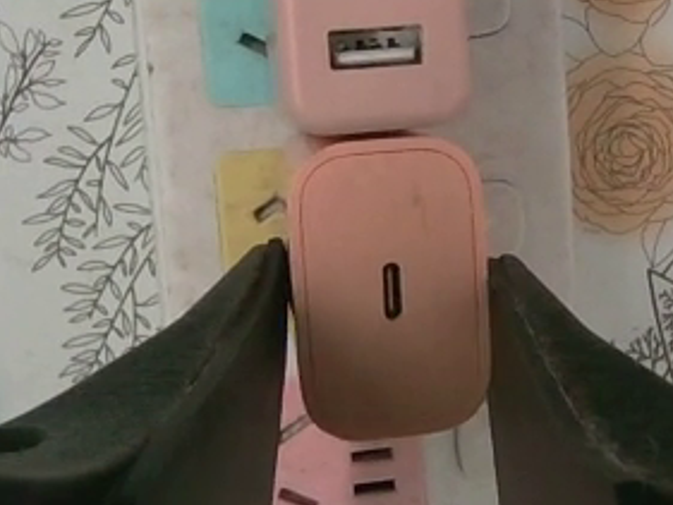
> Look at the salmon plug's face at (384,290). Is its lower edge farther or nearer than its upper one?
farther
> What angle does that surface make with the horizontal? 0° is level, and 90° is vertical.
2 degrees
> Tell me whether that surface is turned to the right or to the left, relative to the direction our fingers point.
right
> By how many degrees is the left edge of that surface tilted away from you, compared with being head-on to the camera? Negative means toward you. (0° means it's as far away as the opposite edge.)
-7
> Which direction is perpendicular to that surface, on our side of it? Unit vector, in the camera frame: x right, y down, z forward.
(0.07, 0.20, -0.98)
